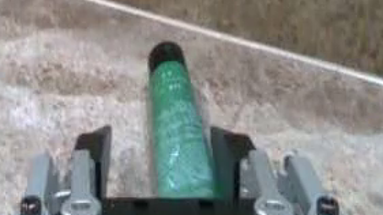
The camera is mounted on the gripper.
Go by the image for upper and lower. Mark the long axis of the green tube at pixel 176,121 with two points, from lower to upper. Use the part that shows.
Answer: 188,205 and 164,42
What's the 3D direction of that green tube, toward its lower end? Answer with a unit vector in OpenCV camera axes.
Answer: (0.14, 0.58, -0.80)
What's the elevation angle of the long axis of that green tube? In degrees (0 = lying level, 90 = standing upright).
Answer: 62 degrees
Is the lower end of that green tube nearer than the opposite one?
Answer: Yes
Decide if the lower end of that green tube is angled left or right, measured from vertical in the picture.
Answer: Right
